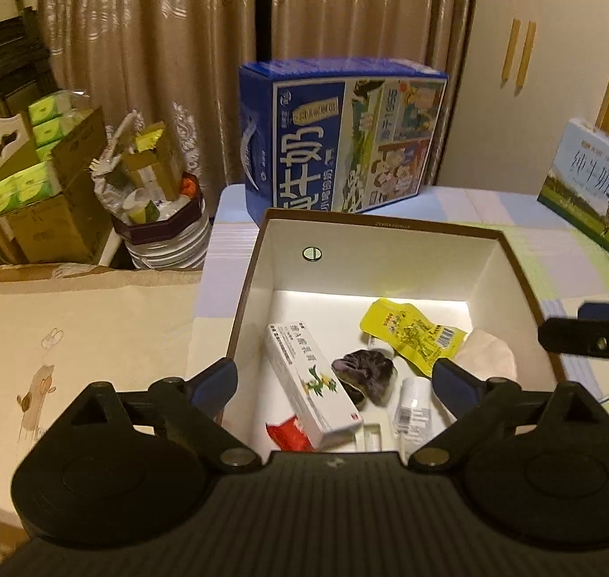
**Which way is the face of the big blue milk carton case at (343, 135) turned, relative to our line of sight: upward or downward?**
Downward

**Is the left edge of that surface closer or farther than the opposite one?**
Closer

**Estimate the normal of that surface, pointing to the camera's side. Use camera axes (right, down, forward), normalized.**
x=0.50, y=0.66, z=-0.56

